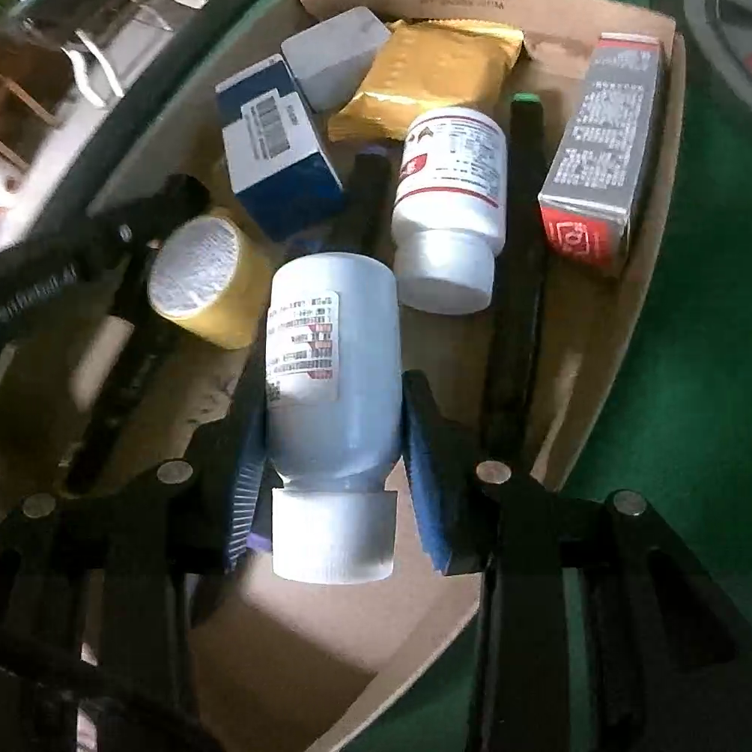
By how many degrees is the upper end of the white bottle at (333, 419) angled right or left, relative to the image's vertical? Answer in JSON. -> {"direction": "right", "degrees": 1}
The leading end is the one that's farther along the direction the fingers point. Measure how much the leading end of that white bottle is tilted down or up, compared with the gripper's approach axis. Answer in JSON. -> {"direction": "up", "degrees": 52}
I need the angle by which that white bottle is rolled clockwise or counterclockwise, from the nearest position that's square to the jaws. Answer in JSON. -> {"direction": "clockwise", "degrees": 1}
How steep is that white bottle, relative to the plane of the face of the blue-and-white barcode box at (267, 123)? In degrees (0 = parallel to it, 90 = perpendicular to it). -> 5 degrees
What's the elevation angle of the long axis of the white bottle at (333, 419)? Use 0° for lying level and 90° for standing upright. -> 4 degrees
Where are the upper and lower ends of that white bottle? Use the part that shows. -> (335, 252) and (331, 583)
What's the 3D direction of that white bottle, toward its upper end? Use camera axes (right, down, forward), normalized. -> x=-0.02, y=-0.98, z=0.18
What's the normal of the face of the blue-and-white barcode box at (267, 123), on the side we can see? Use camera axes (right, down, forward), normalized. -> x=-0.23, y=-0.26, z=-0.94
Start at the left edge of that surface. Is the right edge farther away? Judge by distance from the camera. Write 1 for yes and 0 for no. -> 0
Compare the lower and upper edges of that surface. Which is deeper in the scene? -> Upper
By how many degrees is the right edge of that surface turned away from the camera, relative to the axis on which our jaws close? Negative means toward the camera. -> -19
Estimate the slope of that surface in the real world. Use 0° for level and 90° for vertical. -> 3 degrees
